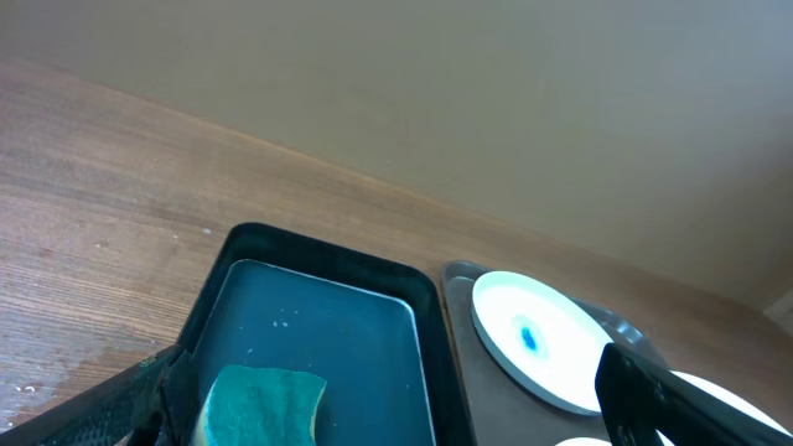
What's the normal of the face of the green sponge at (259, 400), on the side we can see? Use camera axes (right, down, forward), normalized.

[0.39, -0.76, -0.53]

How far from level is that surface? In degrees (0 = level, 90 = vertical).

5 degrees

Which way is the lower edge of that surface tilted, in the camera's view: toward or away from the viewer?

toward

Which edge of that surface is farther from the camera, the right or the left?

right

